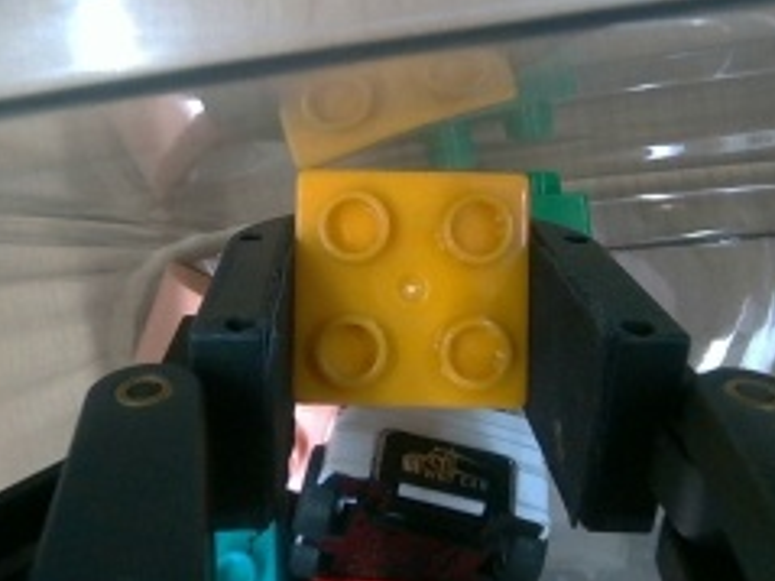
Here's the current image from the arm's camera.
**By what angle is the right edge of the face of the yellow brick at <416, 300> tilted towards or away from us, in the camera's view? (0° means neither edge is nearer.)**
Away by 3 degrees.

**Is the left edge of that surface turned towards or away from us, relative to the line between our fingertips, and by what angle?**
Away by 4 degrees.

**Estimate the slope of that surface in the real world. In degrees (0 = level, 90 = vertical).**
3 degrees.

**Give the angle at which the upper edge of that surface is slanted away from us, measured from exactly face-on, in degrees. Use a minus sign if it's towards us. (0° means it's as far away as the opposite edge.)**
-4

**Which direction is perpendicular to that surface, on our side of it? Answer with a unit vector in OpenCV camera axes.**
x=0.02, y=0.05, z=-1.00

